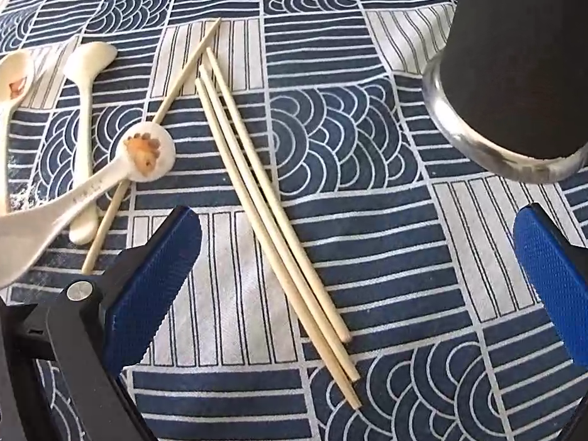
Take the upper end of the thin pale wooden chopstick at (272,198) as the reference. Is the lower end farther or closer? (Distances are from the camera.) closer
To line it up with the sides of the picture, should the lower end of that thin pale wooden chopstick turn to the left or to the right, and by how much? turn it 25 deg to the left
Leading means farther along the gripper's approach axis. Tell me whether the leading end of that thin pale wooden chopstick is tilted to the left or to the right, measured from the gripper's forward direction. to the left
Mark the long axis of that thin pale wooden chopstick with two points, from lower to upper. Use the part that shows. (348,341) and (208,47)
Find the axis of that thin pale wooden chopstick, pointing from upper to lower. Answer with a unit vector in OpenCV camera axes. (0.41, 0.82, -0.41)
